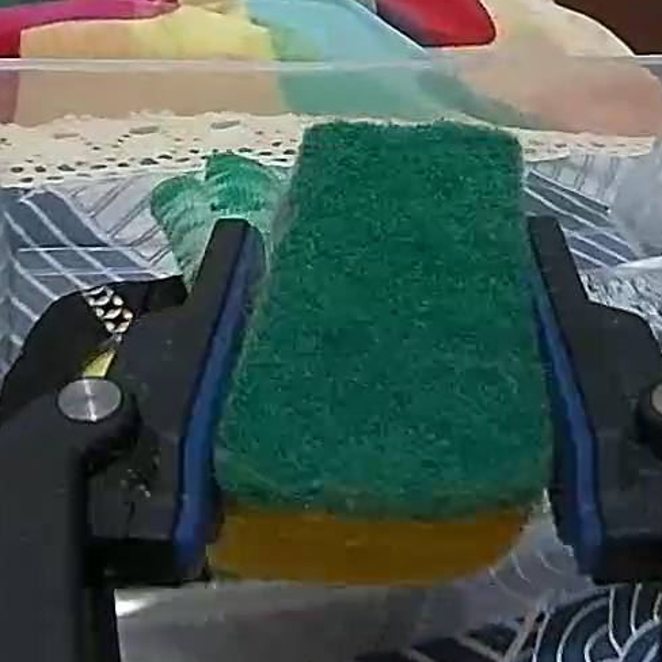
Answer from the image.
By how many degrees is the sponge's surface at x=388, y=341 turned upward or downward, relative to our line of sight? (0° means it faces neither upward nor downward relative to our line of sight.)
Up by 38°
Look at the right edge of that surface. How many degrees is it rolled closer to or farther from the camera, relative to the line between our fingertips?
Farther by 2°
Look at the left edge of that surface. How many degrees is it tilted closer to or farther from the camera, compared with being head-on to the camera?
Closer by 3°
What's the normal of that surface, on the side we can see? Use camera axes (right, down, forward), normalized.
(0.00, -0.62, -0.79)
